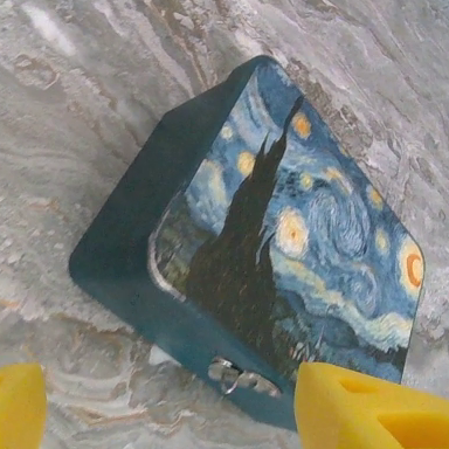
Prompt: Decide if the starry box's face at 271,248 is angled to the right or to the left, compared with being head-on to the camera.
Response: right

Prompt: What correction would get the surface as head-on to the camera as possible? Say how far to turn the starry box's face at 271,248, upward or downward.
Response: turn it 8° down

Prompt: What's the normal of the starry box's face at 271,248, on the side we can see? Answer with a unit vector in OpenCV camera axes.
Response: (0.69, -0.12, -0.71)

